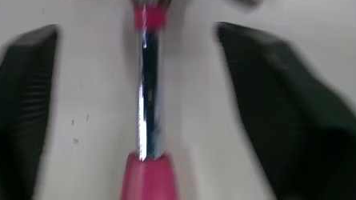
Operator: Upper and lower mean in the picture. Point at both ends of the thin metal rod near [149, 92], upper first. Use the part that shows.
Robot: [149, 30] and [149, 160]
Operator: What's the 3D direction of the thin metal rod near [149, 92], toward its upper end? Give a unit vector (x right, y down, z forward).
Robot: (0.02, -0.99, -0.11)
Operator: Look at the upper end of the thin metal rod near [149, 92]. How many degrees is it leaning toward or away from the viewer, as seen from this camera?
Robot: 5 degrees toward
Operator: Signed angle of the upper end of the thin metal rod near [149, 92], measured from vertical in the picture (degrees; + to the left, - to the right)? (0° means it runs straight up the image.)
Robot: 0
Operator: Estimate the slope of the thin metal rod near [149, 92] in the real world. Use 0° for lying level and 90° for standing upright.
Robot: 0 degrees
